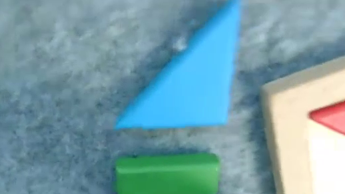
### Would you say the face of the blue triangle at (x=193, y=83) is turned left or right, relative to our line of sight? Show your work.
Normal (right, down, forward): x=0.10, y=0.31, z=-0.94
Result: Right

